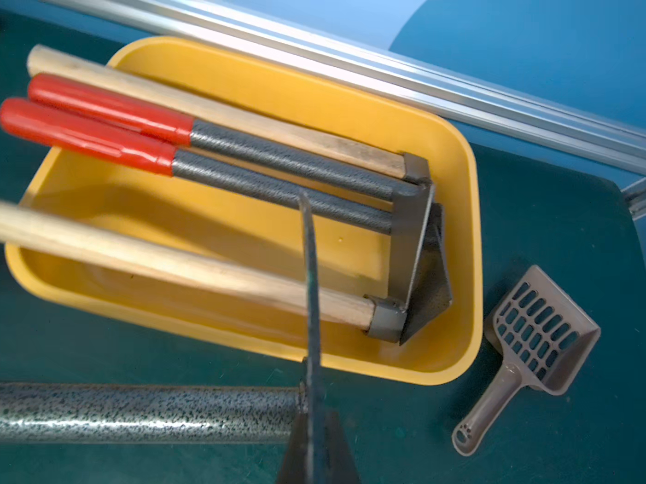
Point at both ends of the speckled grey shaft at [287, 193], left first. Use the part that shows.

[172, 160] and [392, 224]

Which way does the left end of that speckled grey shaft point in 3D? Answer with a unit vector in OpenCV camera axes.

[-0.93, -0.22, -0.31]

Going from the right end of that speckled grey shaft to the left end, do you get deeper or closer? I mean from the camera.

Closer

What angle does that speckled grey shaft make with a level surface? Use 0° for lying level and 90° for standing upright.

10 degrees

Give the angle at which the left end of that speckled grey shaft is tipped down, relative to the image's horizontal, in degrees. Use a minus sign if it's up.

-16

